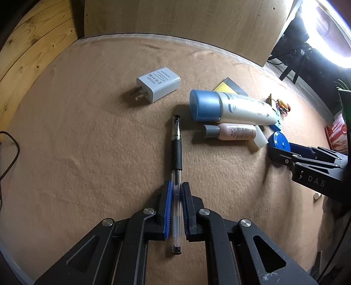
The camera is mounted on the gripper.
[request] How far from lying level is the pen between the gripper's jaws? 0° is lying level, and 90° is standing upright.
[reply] 1 deg
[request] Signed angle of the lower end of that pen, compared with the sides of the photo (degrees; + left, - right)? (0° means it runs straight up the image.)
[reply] 0
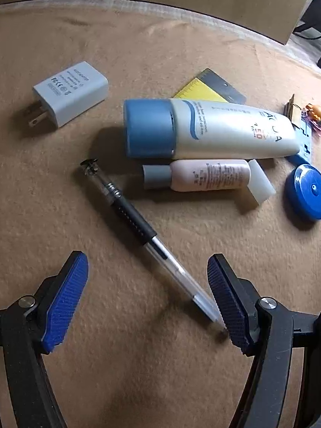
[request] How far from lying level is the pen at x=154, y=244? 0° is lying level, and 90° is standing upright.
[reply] 3 deg
